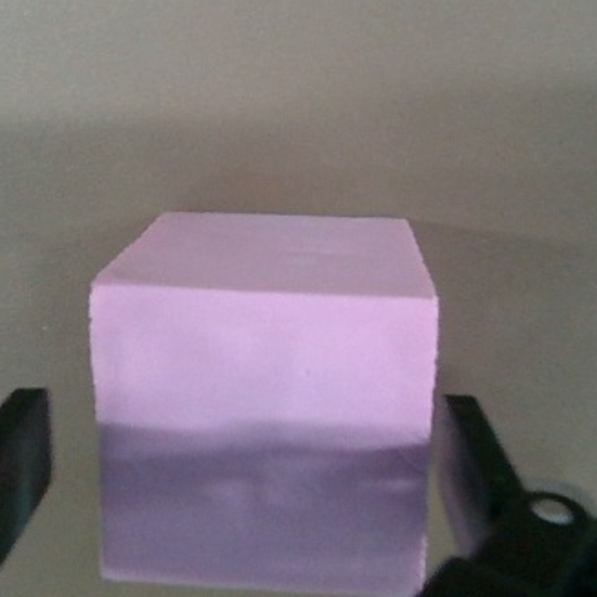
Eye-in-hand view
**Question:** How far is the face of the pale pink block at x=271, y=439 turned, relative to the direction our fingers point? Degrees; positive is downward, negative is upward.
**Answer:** 7

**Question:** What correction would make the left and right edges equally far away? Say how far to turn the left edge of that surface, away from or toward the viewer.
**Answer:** Turn it 4° toward the viewer.

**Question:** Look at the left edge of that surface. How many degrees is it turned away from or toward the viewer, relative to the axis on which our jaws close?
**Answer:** 2° away.

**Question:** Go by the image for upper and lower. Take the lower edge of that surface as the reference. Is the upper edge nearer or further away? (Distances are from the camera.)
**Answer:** Nearer.

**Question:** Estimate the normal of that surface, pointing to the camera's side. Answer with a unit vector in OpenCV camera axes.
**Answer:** x=-0.03, y=0.39, z=-0.92

